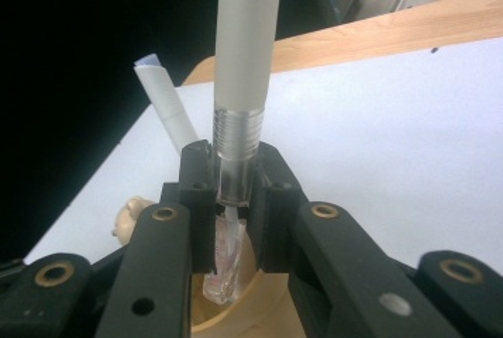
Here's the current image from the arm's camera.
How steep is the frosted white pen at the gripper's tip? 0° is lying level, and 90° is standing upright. 52°.
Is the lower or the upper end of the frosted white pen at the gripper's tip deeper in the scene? Lower.
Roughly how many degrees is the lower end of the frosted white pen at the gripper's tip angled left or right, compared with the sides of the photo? Left by 4°.
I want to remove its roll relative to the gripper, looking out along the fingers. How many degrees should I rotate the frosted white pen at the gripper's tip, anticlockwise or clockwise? Turn it anticlockwise by 1°.
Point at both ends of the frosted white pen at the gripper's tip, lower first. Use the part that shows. <232, 205> and <248, 0>
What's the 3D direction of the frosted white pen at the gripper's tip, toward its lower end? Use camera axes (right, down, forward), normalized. x=-0.09, y=0.87, z=0.49
